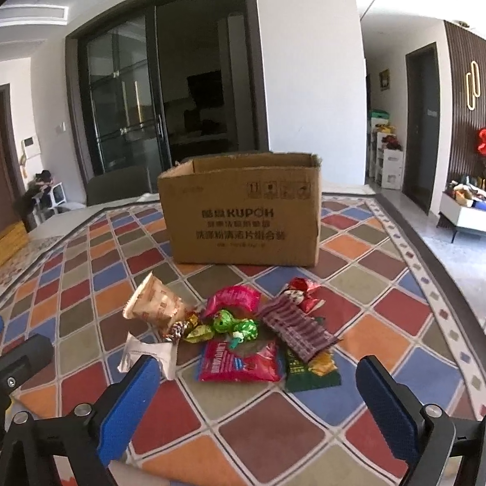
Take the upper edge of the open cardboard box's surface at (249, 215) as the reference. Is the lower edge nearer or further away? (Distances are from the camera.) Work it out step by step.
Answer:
Normal (right, down, forward): x=-0.21, y=0.49, z=-0.84
Result: further away
